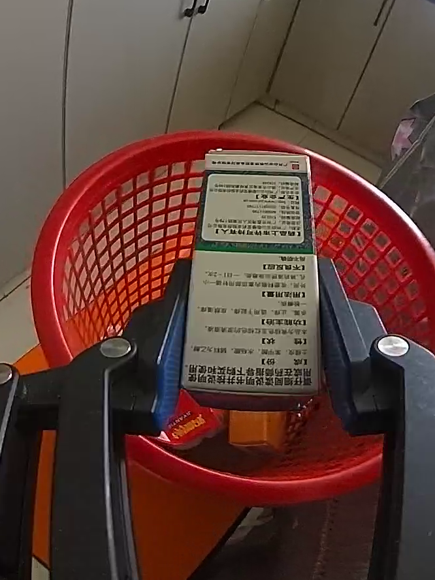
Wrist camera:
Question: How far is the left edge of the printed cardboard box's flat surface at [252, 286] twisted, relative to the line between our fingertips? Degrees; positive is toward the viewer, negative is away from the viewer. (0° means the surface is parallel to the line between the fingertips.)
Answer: 0

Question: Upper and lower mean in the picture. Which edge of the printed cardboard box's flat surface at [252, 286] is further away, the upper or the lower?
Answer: upper

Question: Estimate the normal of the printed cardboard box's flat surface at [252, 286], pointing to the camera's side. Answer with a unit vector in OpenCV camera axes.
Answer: [-0.07, -0.39, -0.92]

